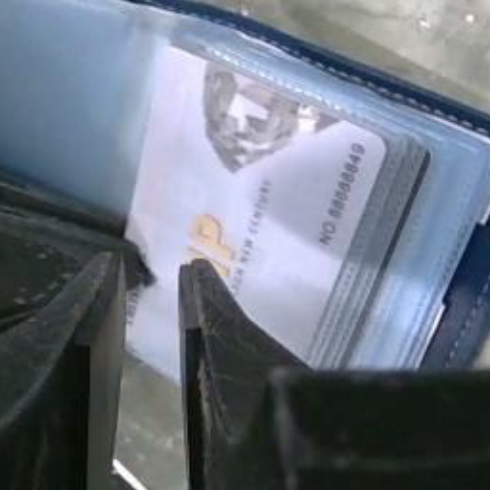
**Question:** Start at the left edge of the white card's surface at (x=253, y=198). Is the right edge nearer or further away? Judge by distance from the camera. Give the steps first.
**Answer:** Normal (right, down, forward): [-0.50, 0.37, -0.78]
Result: nearer

